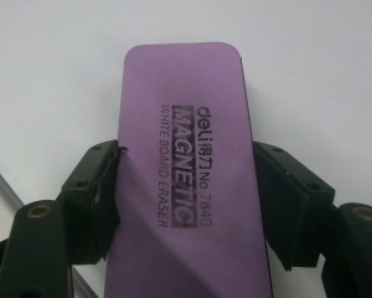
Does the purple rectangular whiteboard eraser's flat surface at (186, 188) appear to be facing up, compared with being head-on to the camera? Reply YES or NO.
YES
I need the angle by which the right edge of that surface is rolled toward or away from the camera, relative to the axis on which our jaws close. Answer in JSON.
{"direction": "toward", "degrees": 4}
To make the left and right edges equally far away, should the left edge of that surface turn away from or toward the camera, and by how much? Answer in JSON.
{"turn": "away", "degrees": 3}
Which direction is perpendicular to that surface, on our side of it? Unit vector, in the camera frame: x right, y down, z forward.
[0.04, -0.34, -0.94]
